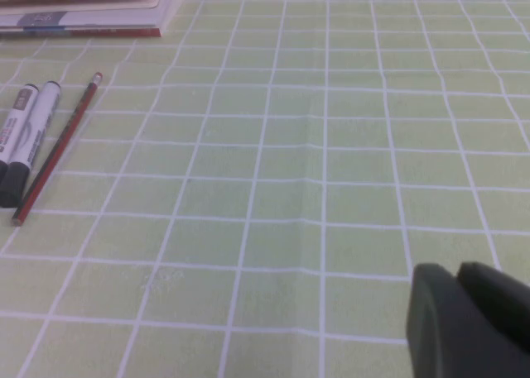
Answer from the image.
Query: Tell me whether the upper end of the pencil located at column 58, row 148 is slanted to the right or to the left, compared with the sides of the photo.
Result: right
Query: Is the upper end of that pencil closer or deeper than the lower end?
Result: deeper
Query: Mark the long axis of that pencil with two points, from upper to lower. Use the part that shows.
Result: column 100, row 73 and column 14, row 225
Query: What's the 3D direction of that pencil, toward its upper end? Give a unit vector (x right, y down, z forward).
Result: x=0.04, y=-0.67, z=0.75
